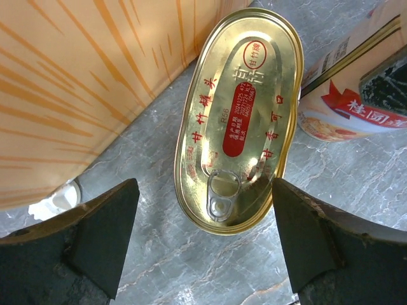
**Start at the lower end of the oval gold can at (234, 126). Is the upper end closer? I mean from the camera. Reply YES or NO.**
NO

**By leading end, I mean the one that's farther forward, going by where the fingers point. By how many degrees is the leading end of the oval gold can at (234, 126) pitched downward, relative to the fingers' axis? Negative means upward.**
-35

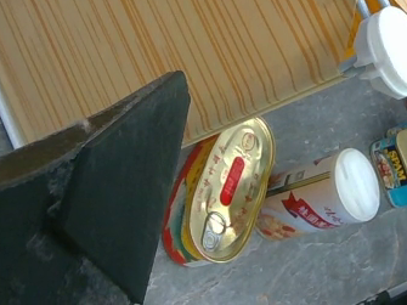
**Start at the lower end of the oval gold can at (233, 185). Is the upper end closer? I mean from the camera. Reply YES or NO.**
NO

